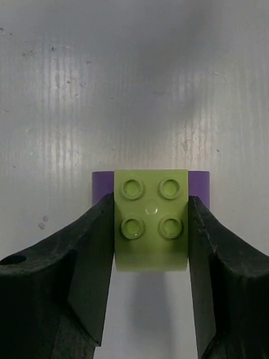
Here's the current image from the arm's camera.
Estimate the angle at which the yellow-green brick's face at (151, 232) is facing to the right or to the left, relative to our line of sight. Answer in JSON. {"direction": "none", "degrees": 0}
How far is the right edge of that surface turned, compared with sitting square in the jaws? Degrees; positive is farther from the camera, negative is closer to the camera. 3
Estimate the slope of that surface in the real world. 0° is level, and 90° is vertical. 1°.
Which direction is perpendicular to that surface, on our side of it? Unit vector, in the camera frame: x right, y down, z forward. [-0.05, -0.02, -1.00]
